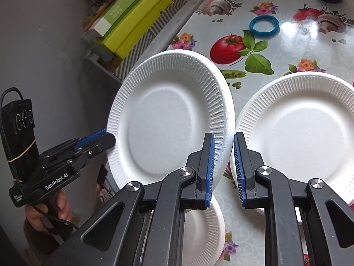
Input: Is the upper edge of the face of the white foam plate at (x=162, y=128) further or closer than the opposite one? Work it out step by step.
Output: Normal (right, down, forward): [-0.58, -0.16, -0.80]
Result: further
